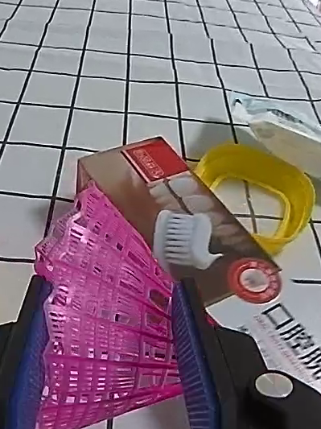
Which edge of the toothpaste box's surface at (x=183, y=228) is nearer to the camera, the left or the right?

The left edge.

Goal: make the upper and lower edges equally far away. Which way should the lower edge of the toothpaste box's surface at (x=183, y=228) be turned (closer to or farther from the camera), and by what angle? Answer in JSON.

{"turn": "farther", "degrees": 44}

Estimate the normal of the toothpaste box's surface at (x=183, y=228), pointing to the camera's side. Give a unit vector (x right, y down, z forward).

(0.13, -0.70, -0.70)

